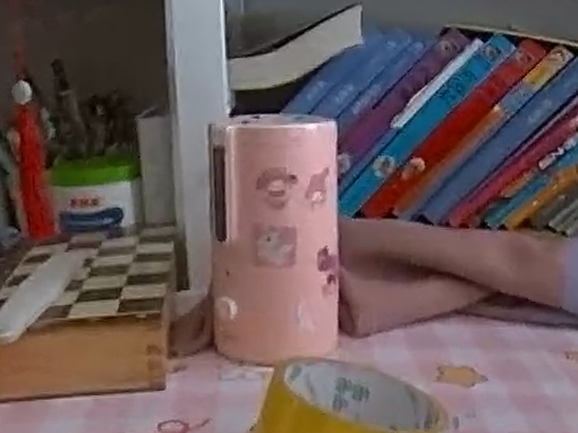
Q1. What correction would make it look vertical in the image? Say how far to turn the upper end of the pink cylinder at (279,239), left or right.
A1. 0 degrees.

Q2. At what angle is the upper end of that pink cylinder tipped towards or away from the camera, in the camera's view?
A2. 13 degrees towards.

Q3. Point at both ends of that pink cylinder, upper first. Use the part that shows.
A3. (280,114) and (278,364)

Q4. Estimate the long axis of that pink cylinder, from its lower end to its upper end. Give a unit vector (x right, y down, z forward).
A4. x=0.01, y=-0.98, z=-0.19

